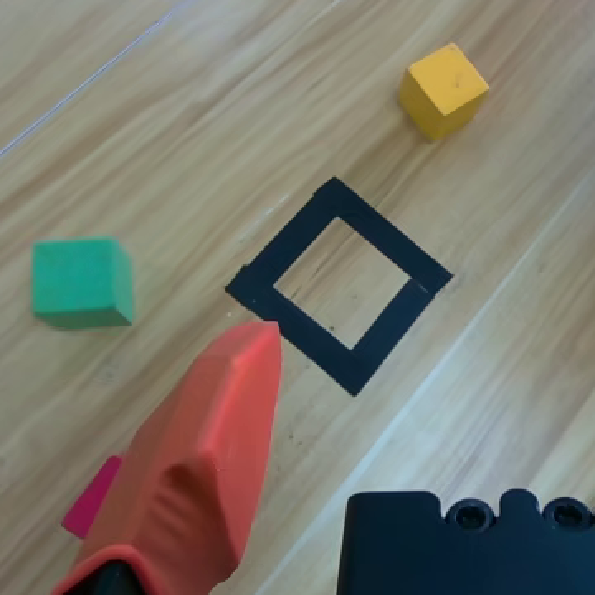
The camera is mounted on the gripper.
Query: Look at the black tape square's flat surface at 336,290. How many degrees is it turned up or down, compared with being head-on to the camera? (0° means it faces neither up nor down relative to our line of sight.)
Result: up by 15°
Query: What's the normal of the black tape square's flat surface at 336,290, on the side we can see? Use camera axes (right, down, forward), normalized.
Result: x=0.01, y=-0.24, z=-0.97
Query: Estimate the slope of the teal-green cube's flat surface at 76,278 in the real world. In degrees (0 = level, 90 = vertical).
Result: 1°
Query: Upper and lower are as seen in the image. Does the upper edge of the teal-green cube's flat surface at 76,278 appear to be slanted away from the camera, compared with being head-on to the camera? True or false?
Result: true
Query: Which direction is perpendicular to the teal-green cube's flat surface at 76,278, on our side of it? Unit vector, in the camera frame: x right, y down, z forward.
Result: x=-0.01, y=-0.24, z=-0.97
